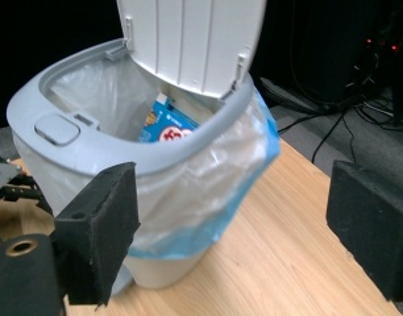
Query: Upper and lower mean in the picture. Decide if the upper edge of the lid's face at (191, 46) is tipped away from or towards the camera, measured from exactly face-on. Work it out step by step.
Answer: Normal (right, down, forward): x=-0.57, y=0.48, z=-0.66
Result: Towards the camera
